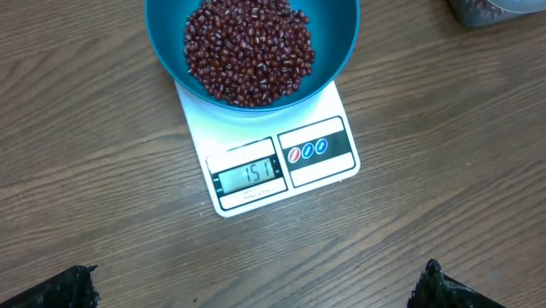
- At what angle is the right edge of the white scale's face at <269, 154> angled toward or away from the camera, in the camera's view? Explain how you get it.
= Normal (right, down, forward): (0.11, -0.06, -0.99)
Result: away from the camera by 6°
